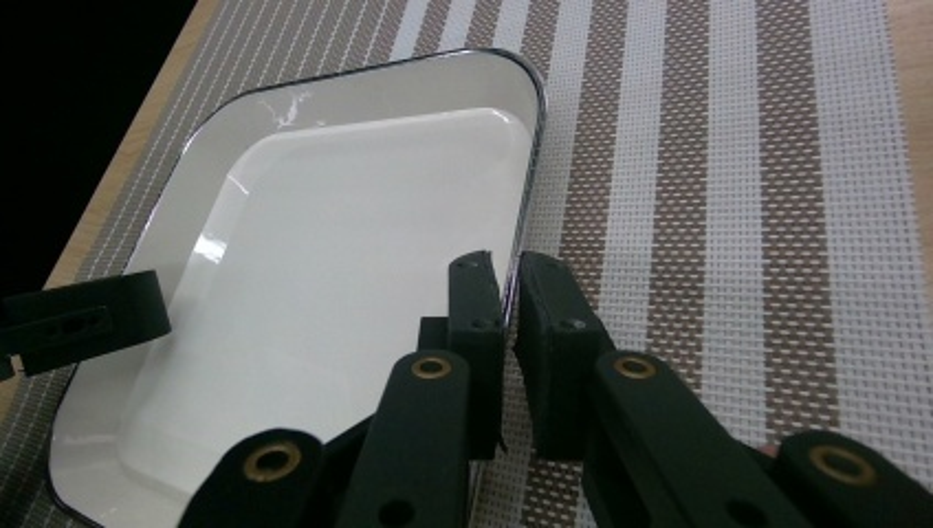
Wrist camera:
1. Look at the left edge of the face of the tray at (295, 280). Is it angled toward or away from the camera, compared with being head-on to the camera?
Away from the camera.
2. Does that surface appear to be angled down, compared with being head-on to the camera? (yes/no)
No.
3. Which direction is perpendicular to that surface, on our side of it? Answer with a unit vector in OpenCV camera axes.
(-0.41, -0.39, -0.83)
